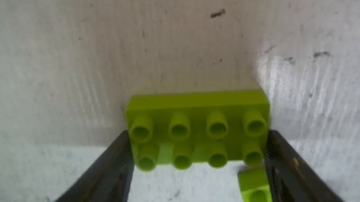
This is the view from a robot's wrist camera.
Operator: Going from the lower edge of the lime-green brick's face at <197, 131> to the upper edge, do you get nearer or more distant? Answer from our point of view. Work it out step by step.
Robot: Normal (right, down, forward): [-0.07, 0.54, -0.84]
Result: Nearer.
